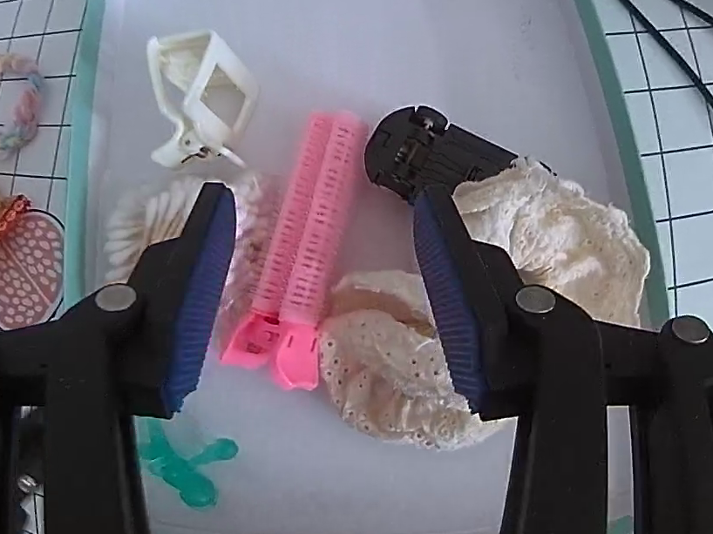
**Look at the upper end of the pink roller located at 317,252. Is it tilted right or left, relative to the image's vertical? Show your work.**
Ends: upper 350,114; lower 283,388
Result: right

